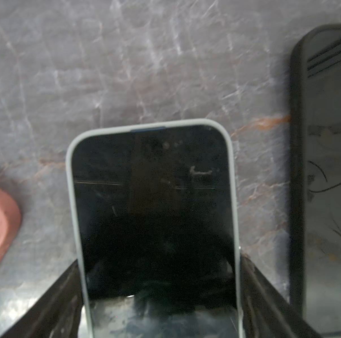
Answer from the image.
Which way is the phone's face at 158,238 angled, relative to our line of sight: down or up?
down

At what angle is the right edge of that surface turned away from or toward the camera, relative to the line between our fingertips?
1 degree away

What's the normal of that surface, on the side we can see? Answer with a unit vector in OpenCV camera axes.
x=0.08, y=0.07, z=-0.99

